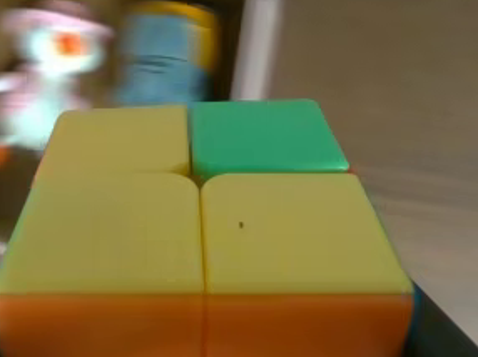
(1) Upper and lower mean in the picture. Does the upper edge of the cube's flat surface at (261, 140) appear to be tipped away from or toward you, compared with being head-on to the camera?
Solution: Away.
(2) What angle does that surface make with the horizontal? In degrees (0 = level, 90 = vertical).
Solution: 51°.
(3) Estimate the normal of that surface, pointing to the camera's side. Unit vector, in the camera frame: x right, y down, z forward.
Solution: [0.05, -0.78, -0.62]
